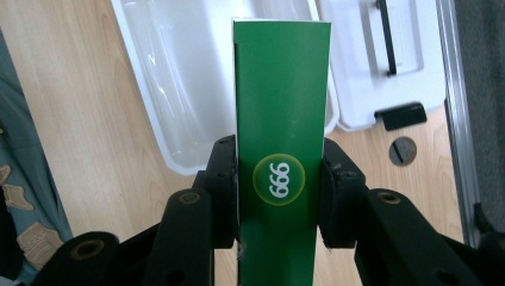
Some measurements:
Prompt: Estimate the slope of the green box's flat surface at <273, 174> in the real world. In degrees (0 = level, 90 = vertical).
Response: 10 degrees

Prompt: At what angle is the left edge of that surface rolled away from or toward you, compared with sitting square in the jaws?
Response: 1 degree away

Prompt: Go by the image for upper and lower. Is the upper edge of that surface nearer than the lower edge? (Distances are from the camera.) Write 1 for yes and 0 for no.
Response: 1

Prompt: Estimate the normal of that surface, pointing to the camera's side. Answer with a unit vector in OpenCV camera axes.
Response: (-0.01, 0.20, -0.98)

